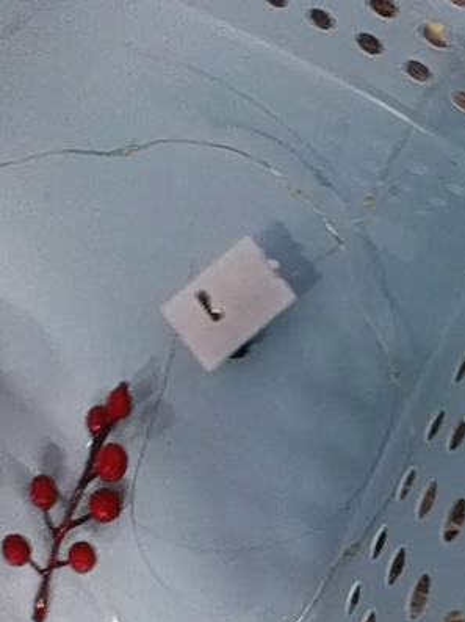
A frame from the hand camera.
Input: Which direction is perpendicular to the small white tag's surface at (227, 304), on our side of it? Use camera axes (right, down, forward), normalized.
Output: [-0.15, -0.11, -0.98]
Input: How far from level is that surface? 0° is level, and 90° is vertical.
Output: 3°.
